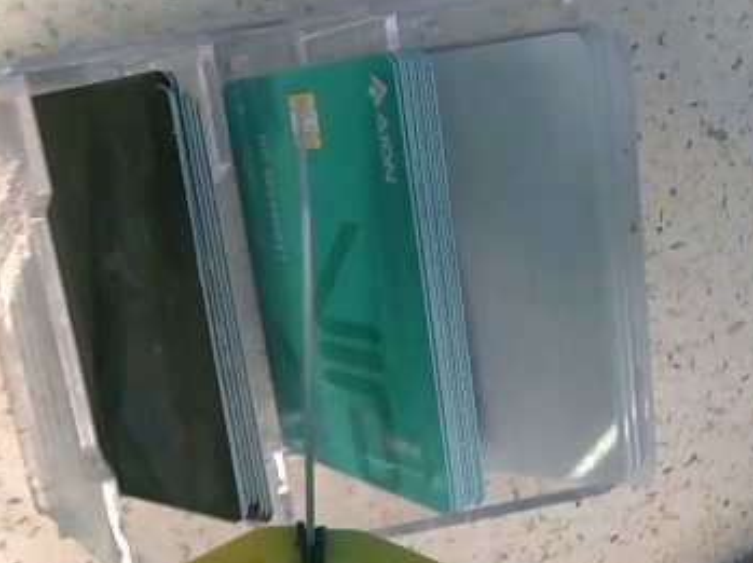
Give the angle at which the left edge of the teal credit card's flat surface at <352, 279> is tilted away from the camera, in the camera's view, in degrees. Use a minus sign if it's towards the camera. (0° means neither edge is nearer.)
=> 49
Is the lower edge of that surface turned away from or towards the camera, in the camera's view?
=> Away
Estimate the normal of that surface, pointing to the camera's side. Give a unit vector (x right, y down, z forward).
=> (-0.71, 0.26, -0.65)
